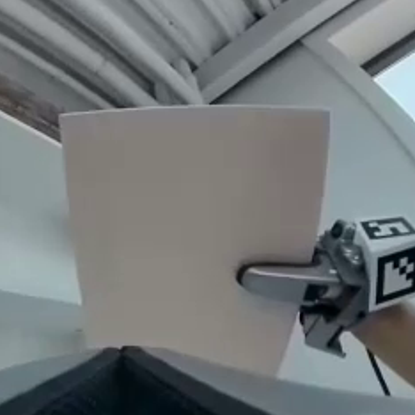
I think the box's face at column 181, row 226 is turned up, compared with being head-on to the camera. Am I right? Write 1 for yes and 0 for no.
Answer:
0
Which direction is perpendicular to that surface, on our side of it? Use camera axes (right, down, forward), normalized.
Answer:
(0.16, 0.24, -0.96)
